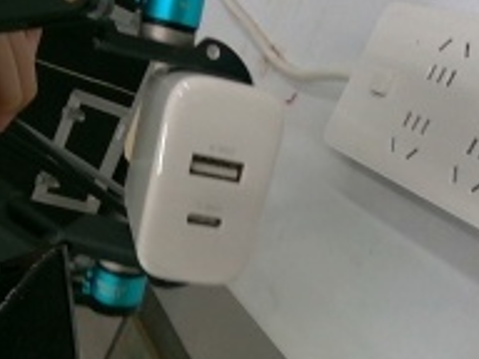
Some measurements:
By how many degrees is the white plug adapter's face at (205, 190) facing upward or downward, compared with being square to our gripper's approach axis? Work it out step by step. Normal (right, down, forward): [0.20, 0.20, -0.96]
Fingers: [-0.01, -0.20, 0.98]
Result: 0 degrees
